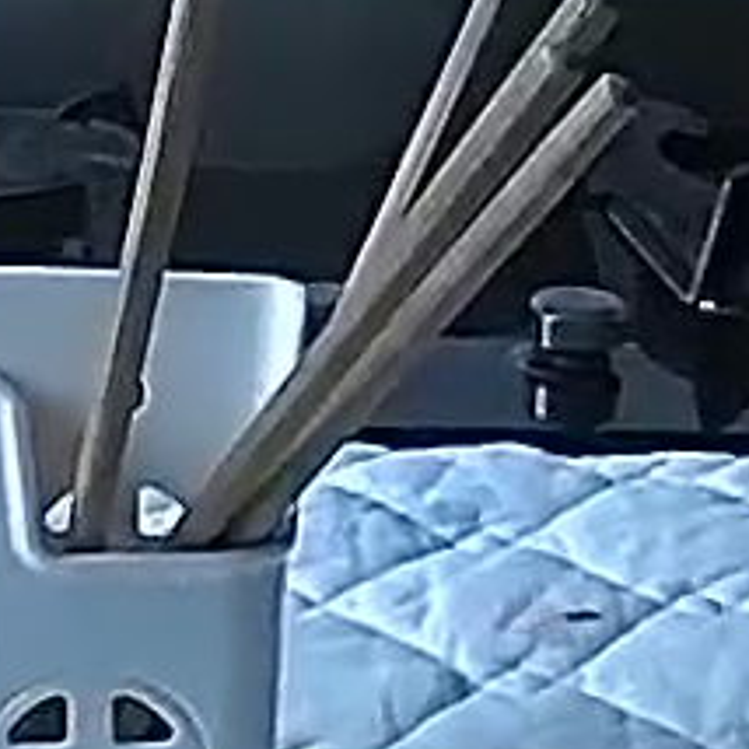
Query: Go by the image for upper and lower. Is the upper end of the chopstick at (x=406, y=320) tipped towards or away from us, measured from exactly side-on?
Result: towards
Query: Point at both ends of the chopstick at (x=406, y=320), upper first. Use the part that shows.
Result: (x=626, y=91) and (x=188, y=551)
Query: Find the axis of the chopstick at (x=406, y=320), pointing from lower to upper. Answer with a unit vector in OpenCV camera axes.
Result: (0.55, -0.57, -0.61)
